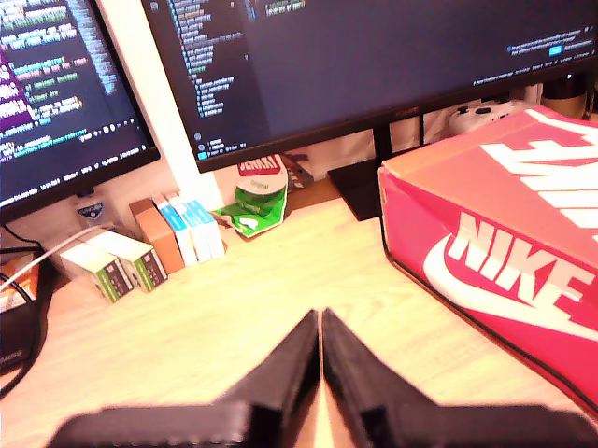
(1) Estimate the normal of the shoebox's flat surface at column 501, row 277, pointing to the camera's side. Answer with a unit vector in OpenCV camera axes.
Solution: [-0.90, 0.29, -0.32]
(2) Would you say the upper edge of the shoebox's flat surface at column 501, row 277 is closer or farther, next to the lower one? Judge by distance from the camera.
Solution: Closer.
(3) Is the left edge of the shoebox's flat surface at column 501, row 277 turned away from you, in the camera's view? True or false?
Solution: True.
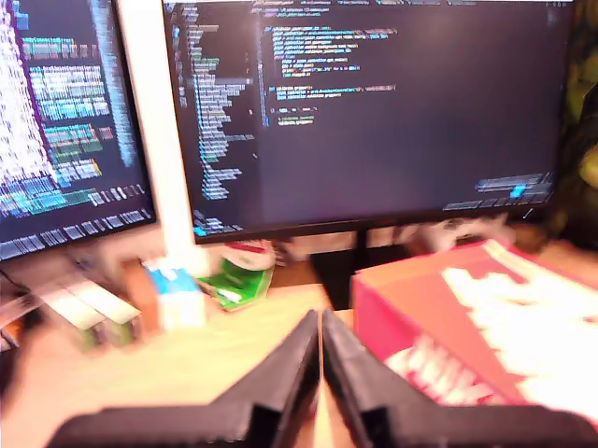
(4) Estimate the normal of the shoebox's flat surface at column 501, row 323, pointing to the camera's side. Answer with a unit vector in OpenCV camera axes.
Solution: [-0.02, -0.93, -0.37]
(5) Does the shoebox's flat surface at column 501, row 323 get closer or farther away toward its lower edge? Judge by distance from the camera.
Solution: Closer.
